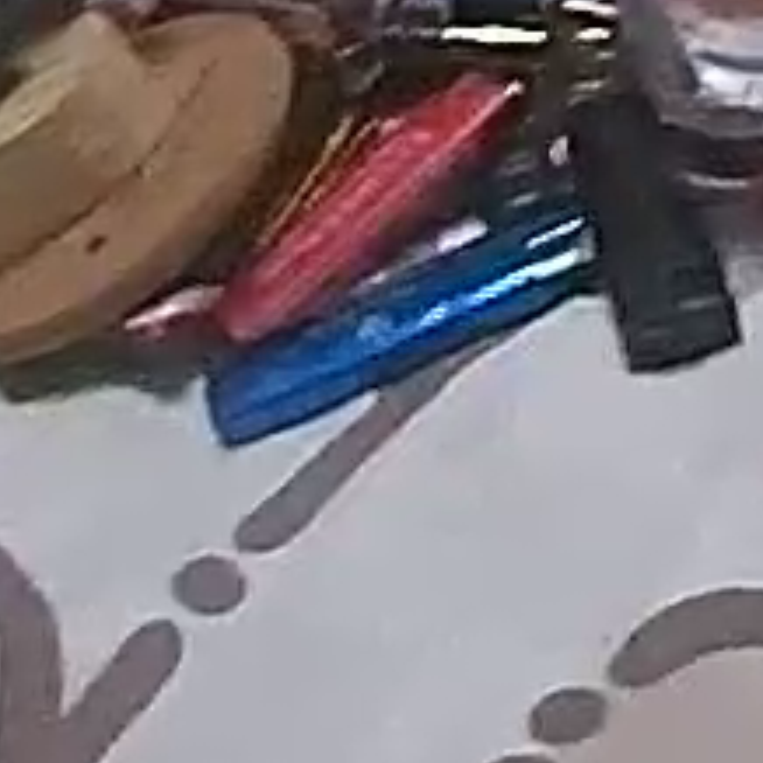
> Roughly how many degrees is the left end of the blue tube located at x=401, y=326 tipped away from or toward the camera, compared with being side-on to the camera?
6 degrees toward the camera
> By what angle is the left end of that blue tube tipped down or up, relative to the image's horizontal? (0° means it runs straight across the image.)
26 degrees down
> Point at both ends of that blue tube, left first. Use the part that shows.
x=210, y=419 and x=592, y=231
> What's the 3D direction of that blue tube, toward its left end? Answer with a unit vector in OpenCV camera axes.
(-0.89, 0.45, -0.09)
